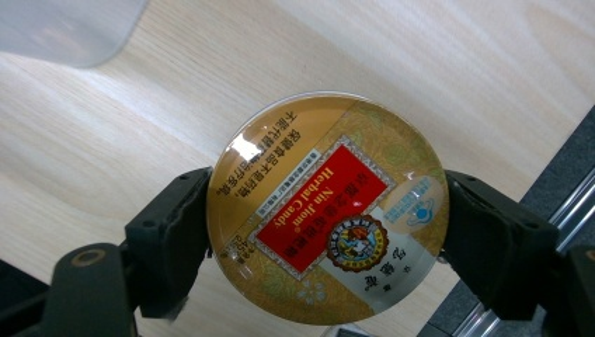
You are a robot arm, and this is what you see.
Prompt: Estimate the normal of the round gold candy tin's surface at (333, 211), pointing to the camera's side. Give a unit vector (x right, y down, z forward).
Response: [-0.01, 0.14, -0.99]

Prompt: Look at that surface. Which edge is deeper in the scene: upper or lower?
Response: the lower edge

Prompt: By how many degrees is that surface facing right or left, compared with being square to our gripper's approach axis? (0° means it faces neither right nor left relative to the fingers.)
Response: left by 1 degree

